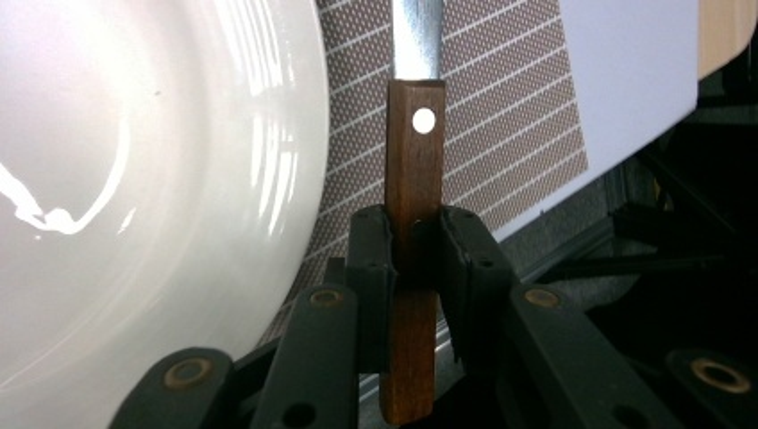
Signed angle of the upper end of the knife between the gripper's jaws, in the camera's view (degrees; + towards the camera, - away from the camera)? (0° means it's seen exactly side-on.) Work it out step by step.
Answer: Ends: upper (420, 0); lower (409, 425)
Axis, lower to upper (right, down, forward): x=0.01, y=-0.98, z=-0.20
Result: 14
